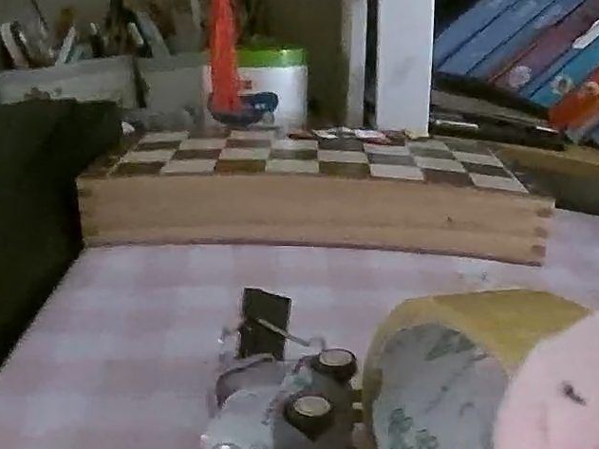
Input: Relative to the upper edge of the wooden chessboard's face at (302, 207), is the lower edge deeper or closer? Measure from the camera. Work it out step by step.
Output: Normal (right, down, forward): x=-0.02, y=0.21, z=-0.98
Result: Deeper.
